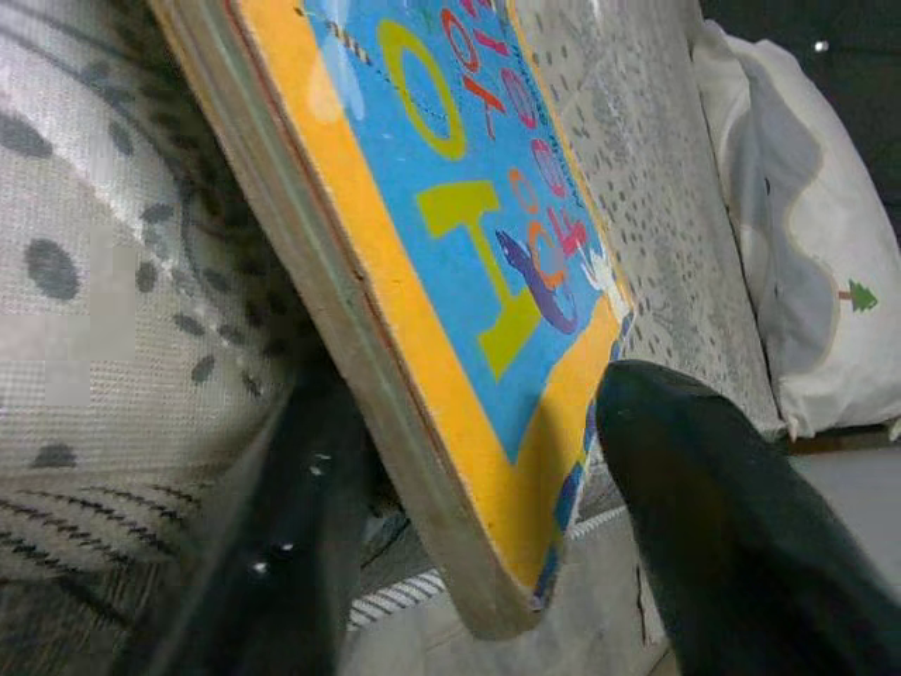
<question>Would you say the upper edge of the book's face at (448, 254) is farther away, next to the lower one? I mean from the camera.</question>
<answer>yes</answer>
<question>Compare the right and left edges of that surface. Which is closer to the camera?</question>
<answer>left</answer>
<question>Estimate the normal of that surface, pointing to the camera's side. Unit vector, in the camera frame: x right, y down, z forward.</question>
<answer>(0.83, -0.32, -0.45)</answer>
